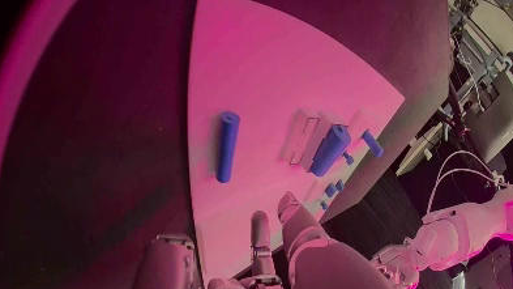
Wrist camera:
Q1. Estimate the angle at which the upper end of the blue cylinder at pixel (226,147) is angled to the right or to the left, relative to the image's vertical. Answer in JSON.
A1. {"direction": "right", "degrees": 7}

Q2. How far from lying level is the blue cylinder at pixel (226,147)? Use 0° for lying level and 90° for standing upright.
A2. 1°

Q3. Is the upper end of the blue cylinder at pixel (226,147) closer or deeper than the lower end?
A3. closer

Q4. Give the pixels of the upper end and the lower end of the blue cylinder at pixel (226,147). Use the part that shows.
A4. (232,112) and (222,182)

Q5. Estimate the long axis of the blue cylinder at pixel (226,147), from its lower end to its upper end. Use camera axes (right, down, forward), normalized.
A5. (0.24, -0.82, -0.52)

